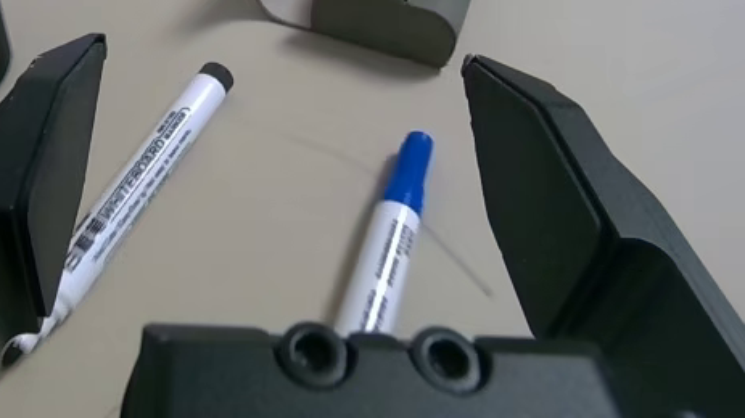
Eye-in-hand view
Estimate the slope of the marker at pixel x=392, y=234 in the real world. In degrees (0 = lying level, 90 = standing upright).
3 degrees
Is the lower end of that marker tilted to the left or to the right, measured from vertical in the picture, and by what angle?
17 degrees left
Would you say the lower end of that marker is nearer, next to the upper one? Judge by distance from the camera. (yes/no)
yes
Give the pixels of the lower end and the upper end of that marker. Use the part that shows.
x=358, y=341 and x=423, y=133
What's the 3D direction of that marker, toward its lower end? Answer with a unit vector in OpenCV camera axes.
(-0.28, 0.74, -0.61)
